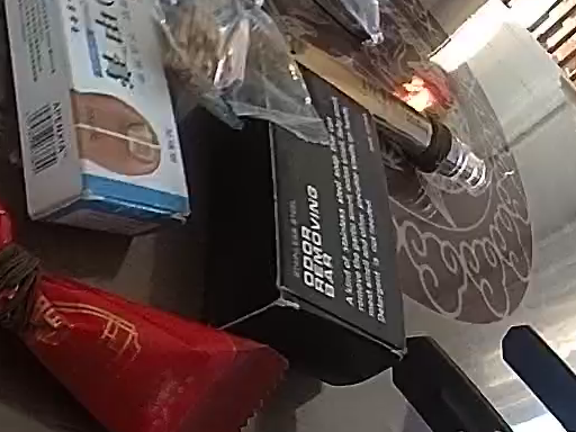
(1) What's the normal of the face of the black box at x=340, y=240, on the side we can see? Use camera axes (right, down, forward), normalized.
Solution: [0.66, -0.46, -0.59]
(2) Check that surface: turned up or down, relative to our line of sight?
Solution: up
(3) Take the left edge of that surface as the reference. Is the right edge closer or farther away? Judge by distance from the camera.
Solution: farther away
